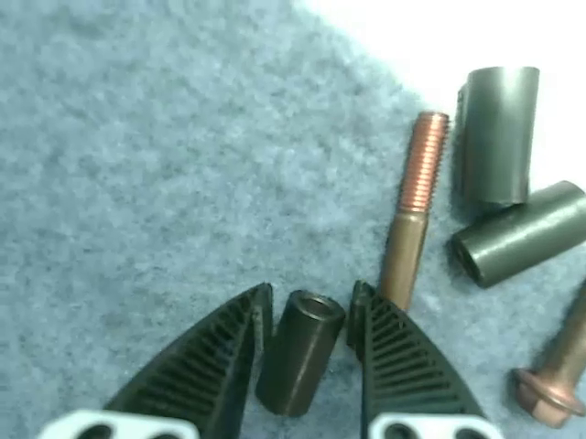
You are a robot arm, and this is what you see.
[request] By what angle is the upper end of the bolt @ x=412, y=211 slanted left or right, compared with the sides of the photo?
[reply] 12 deg right
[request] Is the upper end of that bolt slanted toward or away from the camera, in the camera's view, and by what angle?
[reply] 4 deg toward
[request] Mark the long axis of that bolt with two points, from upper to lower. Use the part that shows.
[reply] x=433, y=112 and x=393, y=307
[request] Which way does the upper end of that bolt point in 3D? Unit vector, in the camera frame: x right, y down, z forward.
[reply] x=0.16, y=-0.98, z=-0.14
